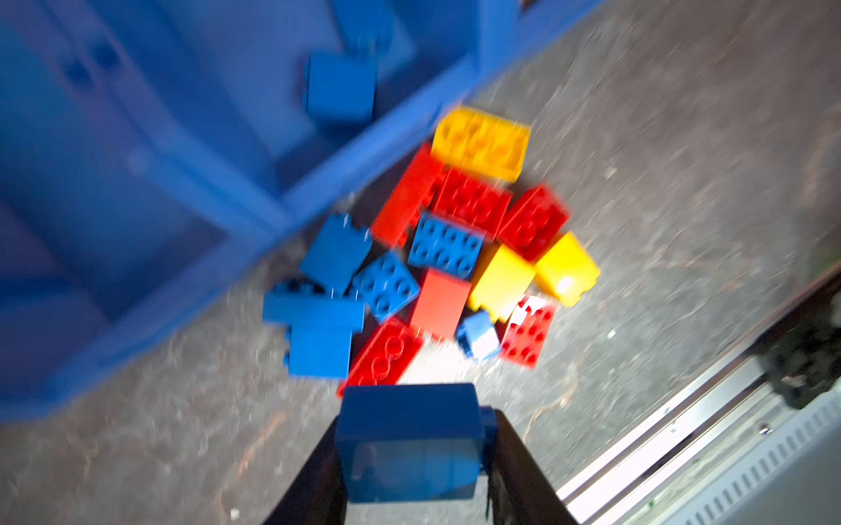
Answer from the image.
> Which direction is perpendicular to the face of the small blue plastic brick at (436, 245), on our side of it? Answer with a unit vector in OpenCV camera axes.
[0.12, 0.10, -0.99]
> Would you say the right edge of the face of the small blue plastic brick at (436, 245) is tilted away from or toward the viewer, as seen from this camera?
away
